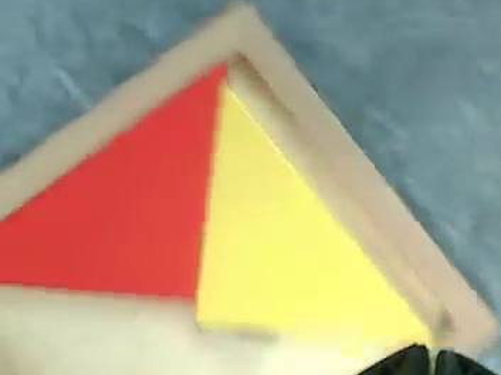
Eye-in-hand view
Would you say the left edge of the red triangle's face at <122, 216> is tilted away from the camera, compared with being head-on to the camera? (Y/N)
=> Y
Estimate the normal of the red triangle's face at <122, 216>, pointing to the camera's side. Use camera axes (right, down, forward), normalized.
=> [-0.20, -0.02, -0.98]
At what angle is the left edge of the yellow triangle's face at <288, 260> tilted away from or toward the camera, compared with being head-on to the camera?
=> 7° away.
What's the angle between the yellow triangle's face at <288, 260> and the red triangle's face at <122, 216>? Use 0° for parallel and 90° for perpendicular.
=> 1°.
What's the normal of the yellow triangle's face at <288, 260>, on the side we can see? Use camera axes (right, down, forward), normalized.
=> [-0.18, -0.03, -0.98]
